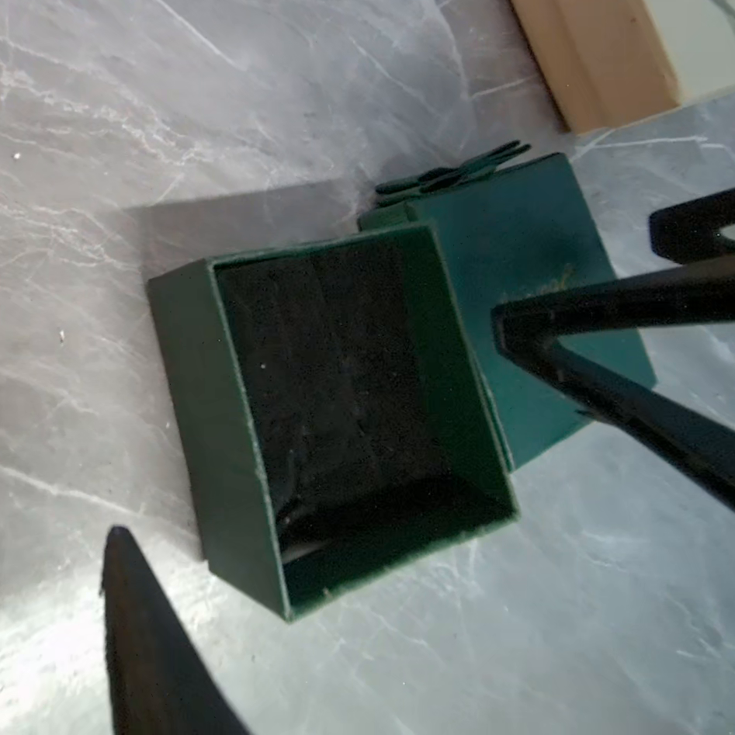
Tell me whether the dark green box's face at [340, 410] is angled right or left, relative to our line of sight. right
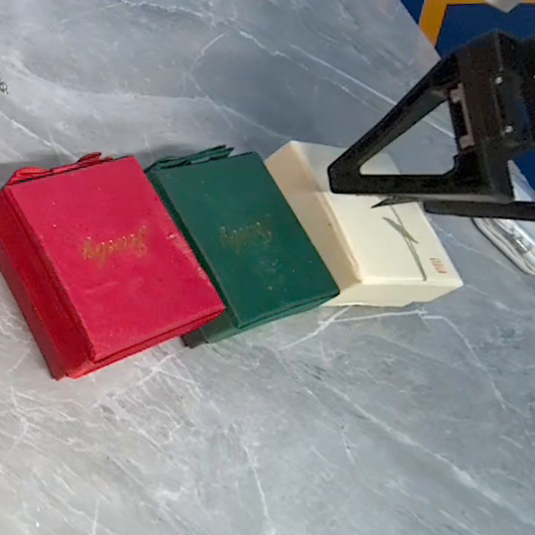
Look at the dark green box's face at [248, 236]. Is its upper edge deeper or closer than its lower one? deeper
